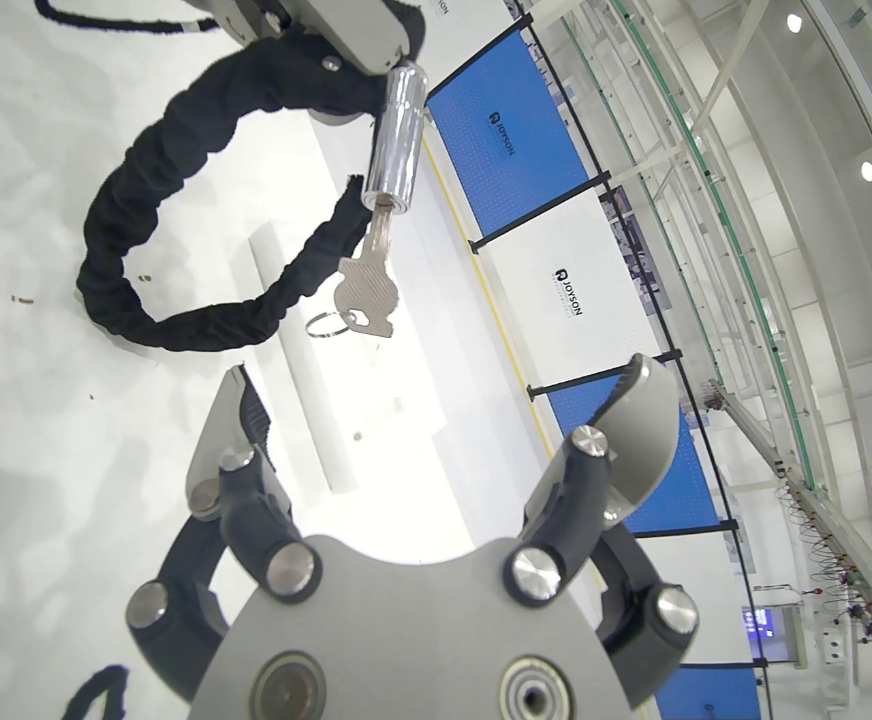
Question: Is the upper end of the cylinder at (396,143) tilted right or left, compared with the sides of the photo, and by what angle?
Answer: Right by 9°

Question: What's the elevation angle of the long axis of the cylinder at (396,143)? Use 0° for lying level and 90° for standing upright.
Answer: 27°

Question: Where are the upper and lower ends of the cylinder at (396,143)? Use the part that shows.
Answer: (409,61) and (386,213)

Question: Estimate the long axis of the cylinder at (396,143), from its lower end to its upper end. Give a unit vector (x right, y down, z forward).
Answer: (0.15, -0.98, -0.09)

